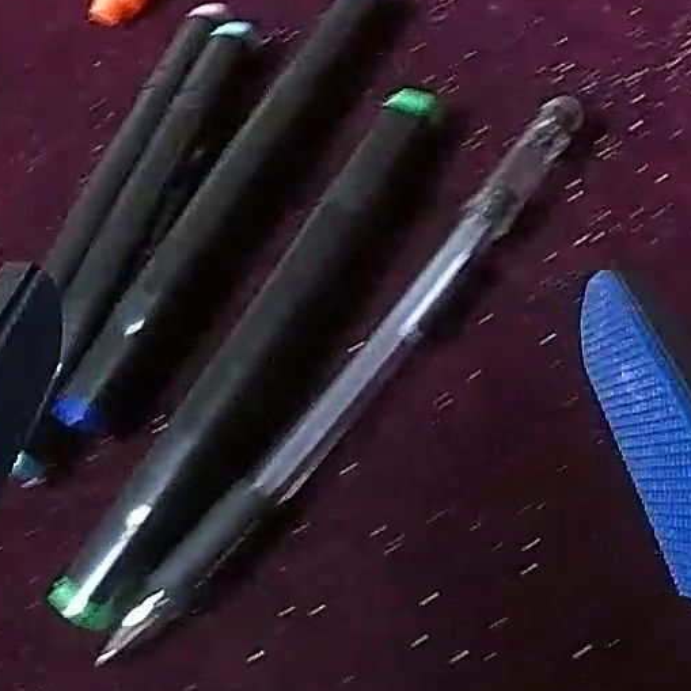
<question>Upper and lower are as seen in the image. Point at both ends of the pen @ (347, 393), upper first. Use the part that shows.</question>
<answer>(573, 98) and (98, 663)</answer>
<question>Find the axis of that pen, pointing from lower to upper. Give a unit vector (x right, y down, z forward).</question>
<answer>x=0.63, y=-0.77, z=0.08</answer>
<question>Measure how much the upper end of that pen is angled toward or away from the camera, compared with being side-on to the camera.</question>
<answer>3° away from the camera.</answer>
